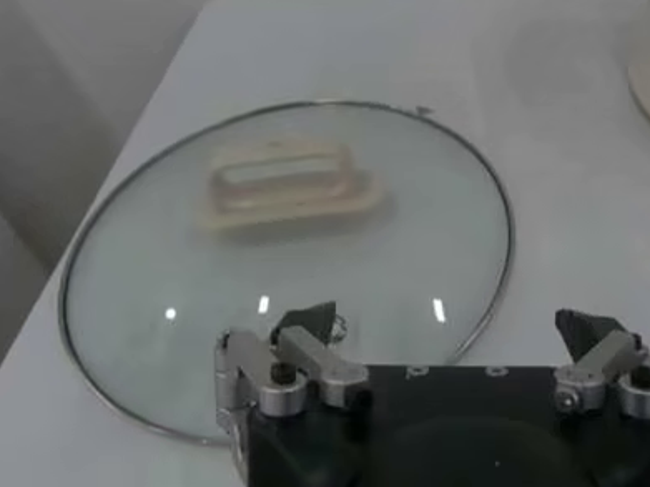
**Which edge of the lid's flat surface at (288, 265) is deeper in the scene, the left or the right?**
the left edge

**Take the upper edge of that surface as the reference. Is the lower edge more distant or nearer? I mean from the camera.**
nearer

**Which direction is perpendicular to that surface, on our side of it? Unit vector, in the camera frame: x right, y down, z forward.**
[-0.16, -0.65, -0.74]

